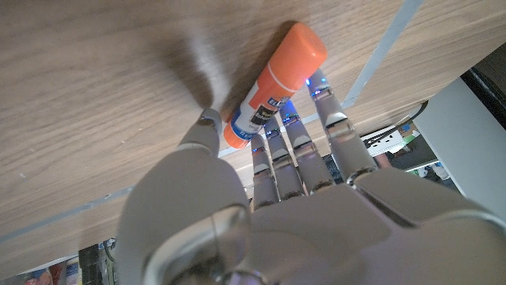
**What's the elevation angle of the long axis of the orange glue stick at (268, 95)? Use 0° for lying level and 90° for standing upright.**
2 deg

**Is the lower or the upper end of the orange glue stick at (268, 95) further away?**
The lower end

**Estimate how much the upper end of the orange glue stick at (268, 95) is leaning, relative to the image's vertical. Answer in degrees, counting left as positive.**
-38

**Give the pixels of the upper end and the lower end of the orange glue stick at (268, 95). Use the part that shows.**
(315, 33) and (229, 145)

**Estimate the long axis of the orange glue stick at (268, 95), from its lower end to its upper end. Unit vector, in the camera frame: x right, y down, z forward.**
x=0.52, y=-0.52, z=-0.67

